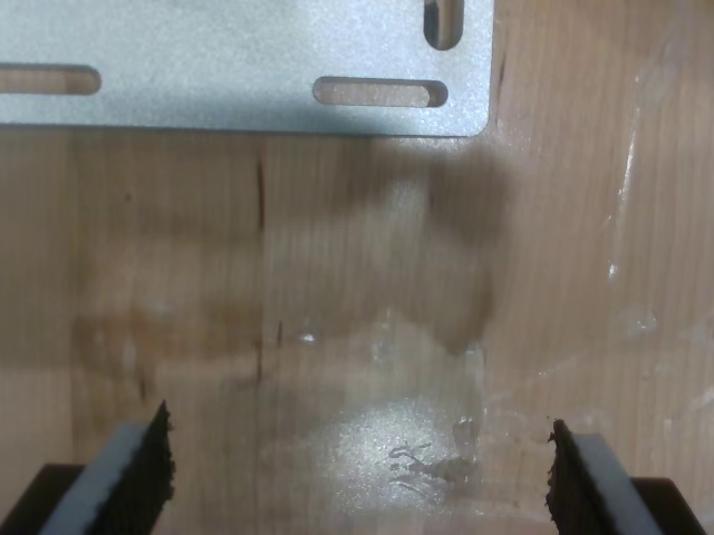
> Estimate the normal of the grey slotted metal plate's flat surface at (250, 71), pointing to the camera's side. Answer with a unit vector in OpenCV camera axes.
(0.14, 0.17, -0.97)
